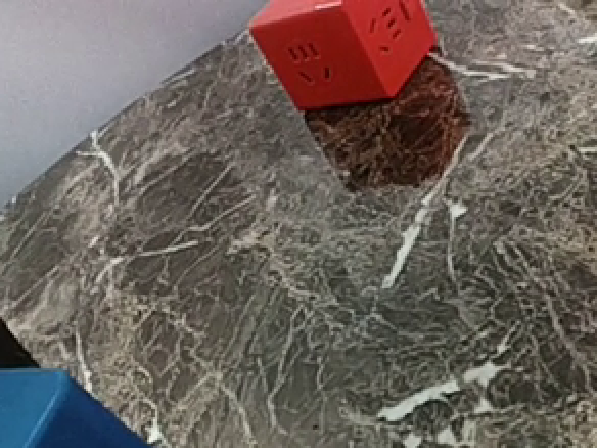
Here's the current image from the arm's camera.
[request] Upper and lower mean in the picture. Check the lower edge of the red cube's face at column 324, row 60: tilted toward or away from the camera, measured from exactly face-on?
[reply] Away.
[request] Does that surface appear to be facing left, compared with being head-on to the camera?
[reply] Yep.
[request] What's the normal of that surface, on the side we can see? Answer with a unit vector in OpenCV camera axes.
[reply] [-0.41, 0.72, -0.56]
